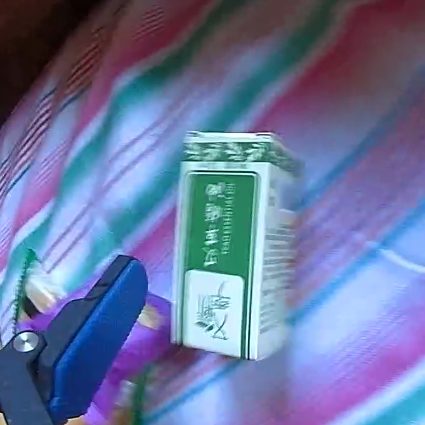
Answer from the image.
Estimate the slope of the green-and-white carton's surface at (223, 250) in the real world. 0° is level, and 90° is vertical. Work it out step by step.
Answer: Normal (right, down, forward): x=-0.50, y=-0.08, z=-0.86
Up: x=-0.55, y=-0.10, z=-0.83
Result: 3 degrees.
